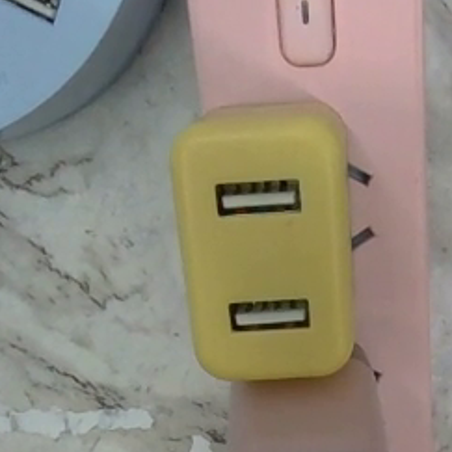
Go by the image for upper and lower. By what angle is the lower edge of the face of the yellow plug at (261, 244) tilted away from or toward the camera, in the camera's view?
Away from the camera by 11 degrees
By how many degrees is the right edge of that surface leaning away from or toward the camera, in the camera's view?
Toward the camera by 5 degrees
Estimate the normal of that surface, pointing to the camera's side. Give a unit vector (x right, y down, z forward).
x=-0.13, y=0.16, z=-0.98
